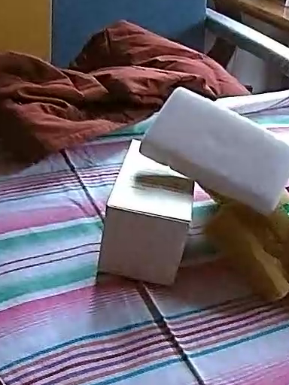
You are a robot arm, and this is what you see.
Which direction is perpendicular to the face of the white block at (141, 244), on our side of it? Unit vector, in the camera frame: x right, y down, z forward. x=-0.12, y=0.48, z=-0.87
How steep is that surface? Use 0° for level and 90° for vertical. 87 deg
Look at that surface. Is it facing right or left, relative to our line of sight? left
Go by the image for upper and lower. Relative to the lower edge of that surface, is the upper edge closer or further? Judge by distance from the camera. closer
